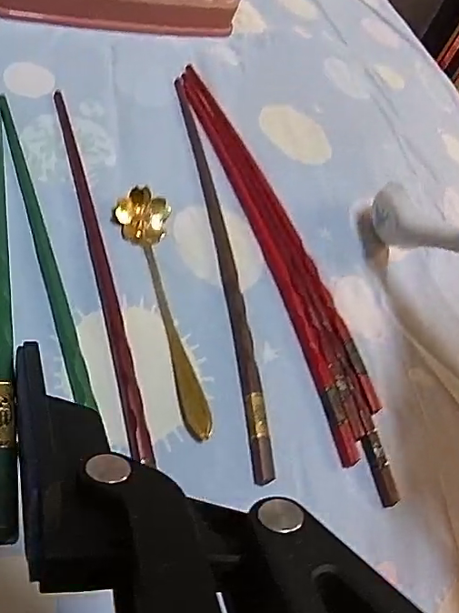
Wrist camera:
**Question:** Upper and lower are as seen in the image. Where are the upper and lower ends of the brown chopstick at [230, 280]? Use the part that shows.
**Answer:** [176, 78] and [264, 484]

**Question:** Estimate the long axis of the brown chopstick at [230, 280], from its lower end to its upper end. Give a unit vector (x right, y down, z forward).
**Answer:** (-0.19, -0.88, 0.42)

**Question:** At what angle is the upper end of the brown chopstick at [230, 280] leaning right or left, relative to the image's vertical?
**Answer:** left by 12 deg

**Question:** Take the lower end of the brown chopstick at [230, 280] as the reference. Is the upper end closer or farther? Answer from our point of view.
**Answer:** farther

